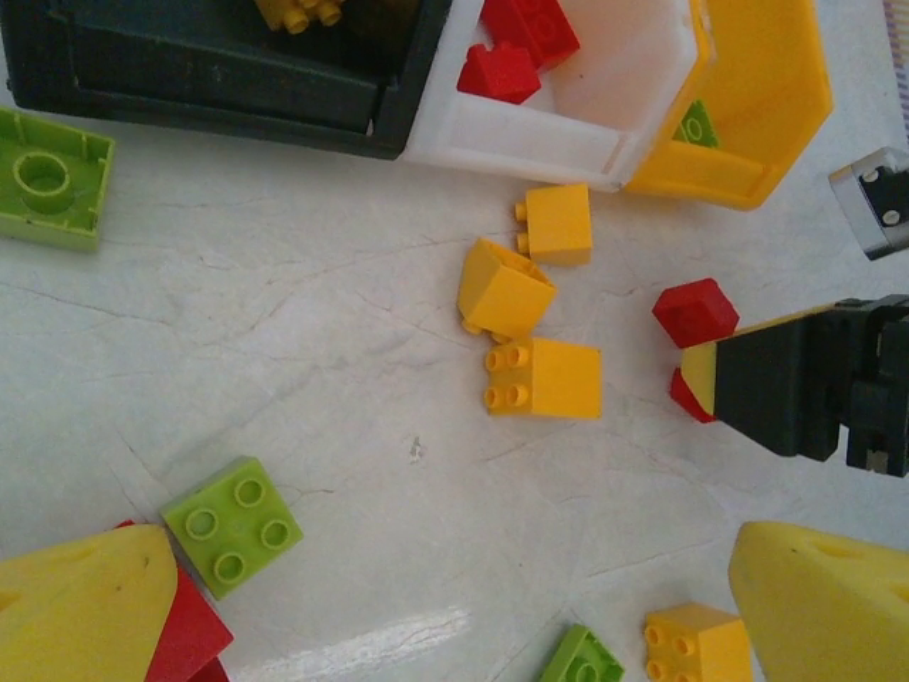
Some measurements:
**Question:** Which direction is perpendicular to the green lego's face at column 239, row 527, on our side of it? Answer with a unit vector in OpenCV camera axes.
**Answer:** [0.51, -0.18, -0.84]

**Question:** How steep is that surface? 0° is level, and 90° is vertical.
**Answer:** 2 deg.

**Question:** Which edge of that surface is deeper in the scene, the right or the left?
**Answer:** The right edge.

